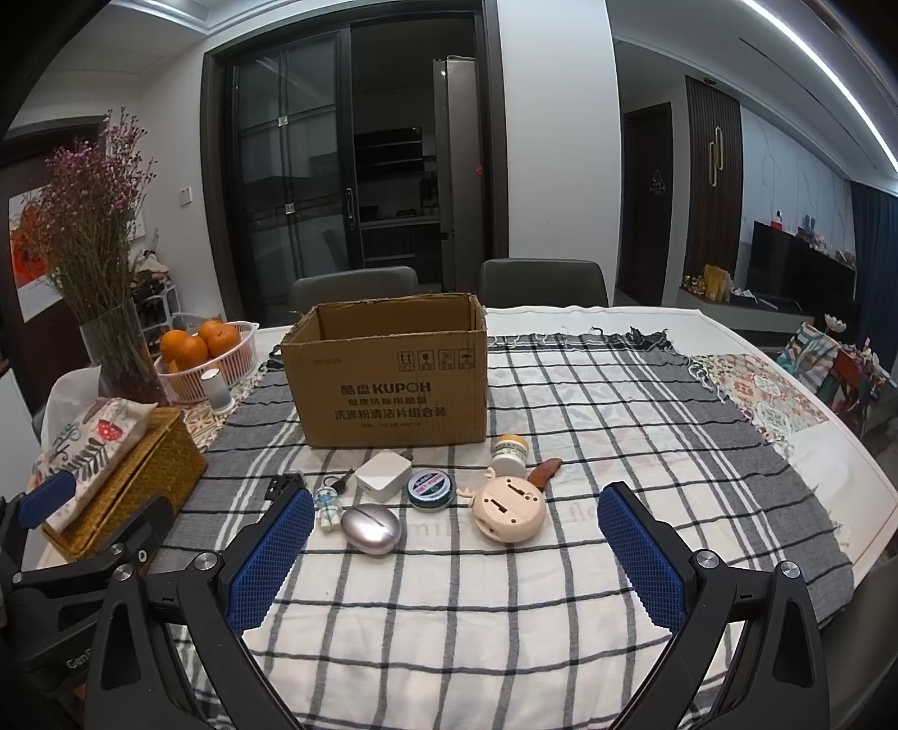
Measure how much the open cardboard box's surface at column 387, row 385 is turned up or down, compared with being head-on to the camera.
34 deg down

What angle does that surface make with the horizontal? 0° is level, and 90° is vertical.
88 deg

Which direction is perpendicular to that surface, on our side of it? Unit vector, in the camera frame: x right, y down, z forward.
(0.01, 0.50, -0.87)

